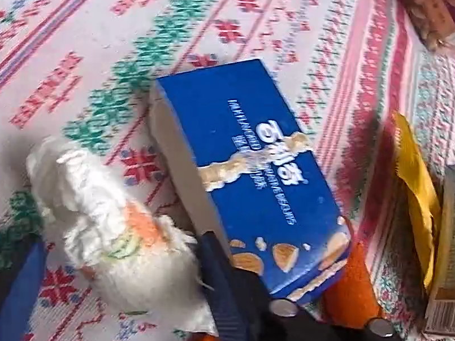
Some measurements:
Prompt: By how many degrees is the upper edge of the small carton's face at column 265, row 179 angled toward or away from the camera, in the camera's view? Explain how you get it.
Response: Normal (right, down, forward): [0.40, -0.42, -0.82]
Result: Away by 27°.

